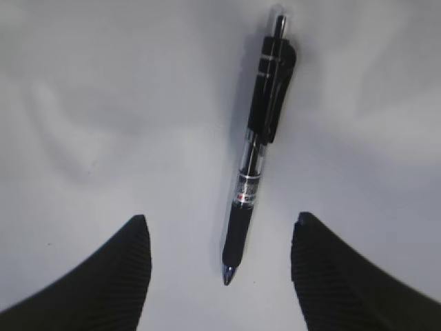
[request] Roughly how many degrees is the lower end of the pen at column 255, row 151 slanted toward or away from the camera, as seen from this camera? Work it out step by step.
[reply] Ends: lower column 225, row 284; upper column 287, row 15
Axis, upper to lower (right, down, forward): x=-0.17, y=0.90, z=0.41
Result: Away by 24°
